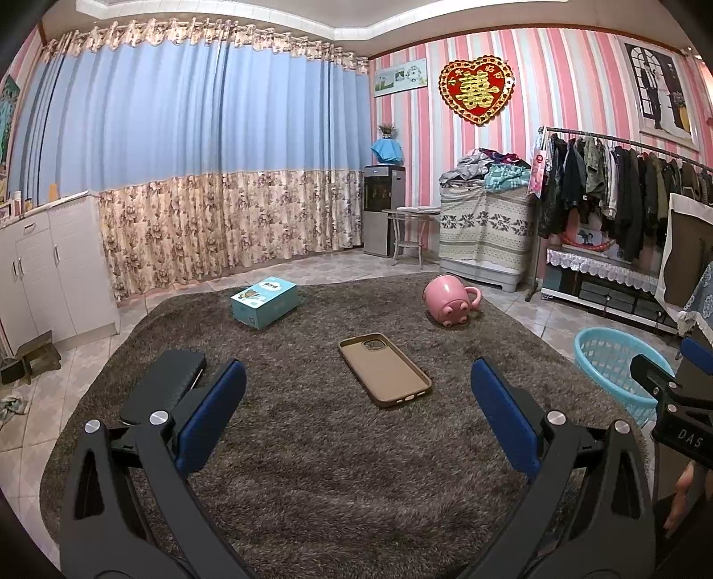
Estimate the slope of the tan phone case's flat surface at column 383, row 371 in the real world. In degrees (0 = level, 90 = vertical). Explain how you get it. Normal (right, down, forward): [-0.03, -0.94, -0.34]
Up: [-0.01, -0.94, -0.35]
Result: 1 deg.
